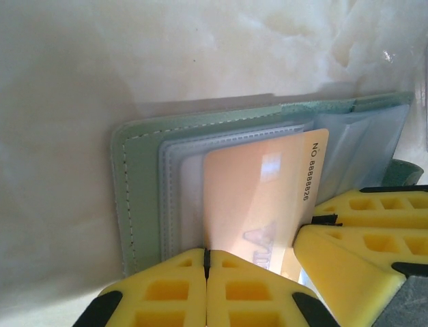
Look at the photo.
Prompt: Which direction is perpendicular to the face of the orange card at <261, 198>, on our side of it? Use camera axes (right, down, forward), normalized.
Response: (0.50, 0.35, -0.79)

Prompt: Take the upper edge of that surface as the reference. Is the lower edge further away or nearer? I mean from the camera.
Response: Further away.

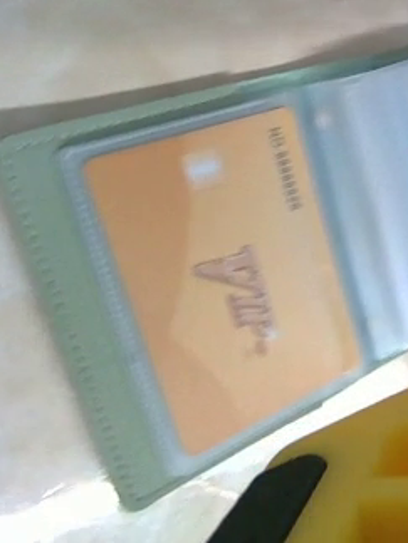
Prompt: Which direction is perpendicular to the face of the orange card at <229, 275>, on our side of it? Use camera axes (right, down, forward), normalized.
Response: (0.25, 0.22, -0.94)

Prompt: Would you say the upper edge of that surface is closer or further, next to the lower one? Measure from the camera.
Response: Closer.

